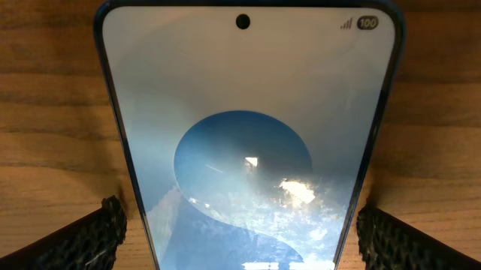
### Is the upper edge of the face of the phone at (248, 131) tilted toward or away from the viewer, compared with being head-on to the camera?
Toward.

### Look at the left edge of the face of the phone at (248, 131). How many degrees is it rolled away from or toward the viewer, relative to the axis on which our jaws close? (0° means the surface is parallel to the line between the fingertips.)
3° away.

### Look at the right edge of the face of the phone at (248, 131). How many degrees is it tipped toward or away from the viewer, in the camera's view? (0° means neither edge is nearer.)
2° toward.

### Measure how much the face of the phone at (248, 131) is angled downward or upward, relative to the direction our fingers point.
1° down.

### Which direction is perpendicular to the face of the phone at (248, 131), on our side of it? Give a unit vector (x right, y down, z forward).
[-0.05, 0.45, -0.89]

